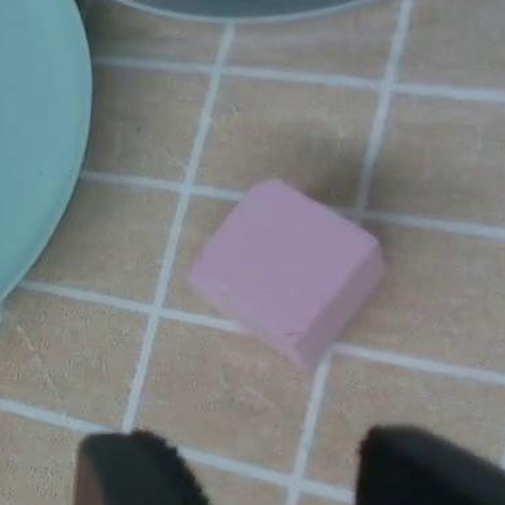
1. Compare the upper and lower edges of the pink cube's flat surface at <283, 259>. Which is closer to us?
Lower.
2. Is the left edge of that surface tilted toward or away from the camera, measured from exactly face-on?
Away.
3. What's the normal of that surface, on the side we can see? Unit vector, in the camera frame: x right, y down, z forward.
[-0.16, -0.28, -0.95]
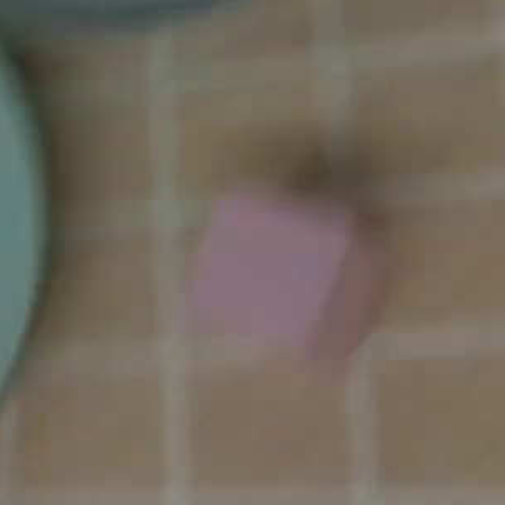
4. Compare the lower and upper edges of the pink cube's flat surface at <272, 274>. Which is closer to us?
Lower.
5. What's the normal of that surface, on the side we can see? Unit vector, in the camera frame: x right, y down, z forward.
[-0.31, -0.25, -0.92]
